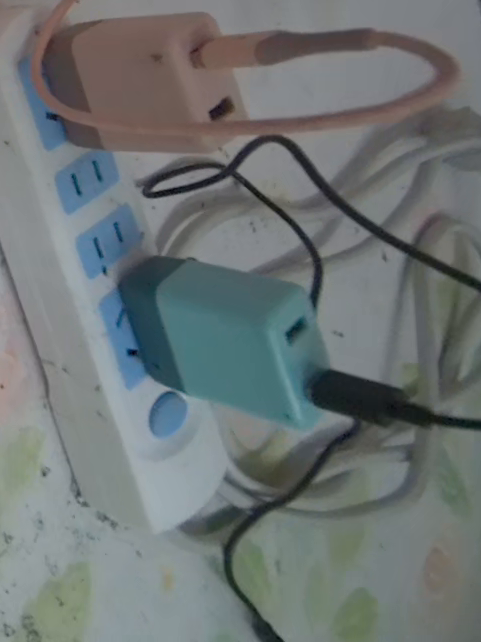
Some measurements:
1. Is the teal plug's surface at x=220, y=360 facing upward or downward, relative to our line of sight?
Downward.
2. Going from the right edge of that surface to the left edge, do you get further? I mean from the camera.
Yes.
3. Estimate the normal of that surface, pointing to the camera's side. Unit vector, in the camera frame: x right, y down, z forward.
x=-0.42, y=0.53, z=-0.73
